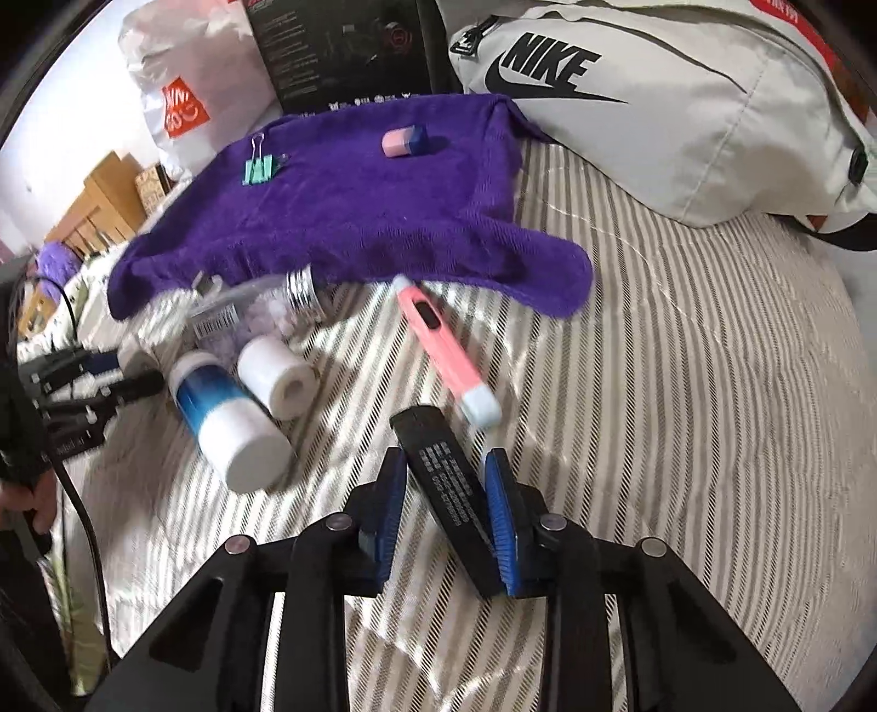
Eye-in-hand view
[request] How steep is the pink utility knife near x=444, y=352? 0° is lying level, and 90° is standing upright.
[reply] 1°.
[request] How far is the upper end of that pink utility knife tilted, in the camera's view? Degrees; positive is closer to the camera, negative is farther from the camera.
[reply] -32
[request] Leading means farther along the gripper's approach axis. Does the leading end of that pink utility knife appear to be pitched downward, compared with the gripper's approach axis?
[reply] No.
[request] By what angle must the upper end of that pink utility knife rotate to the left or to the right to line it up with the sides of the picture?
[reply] Turn it right by 32°.
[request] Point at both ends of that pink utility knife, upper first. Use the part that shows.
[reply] x=397, y=277 and x=492, y=427
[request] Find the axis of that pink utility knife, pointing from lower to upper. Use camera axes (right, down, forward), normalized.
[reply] [-0.46, -0.74, 0.50]
